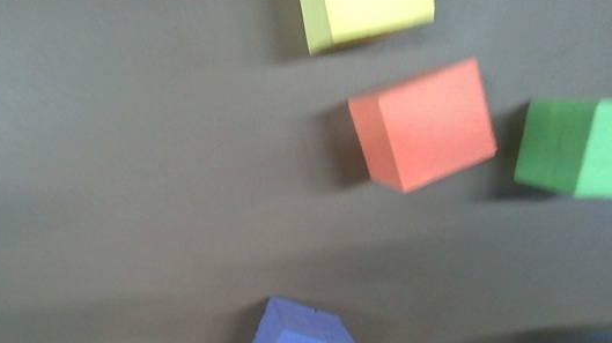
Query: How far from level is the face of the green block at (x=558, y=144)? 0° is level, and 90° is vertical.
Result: 90 degrees
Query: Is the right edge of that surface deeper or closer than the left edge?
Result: closer
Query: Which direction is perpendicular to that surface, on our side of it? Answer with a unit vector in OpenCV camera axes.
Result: (-0.97, -0.05, -0.22)
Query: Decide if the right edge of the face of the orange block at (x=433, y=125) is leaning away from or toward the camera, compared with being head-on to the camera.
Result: away
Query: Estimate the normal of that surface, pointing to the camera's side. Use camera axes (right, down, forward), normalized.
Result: (0.24, 0.13, -0.96)
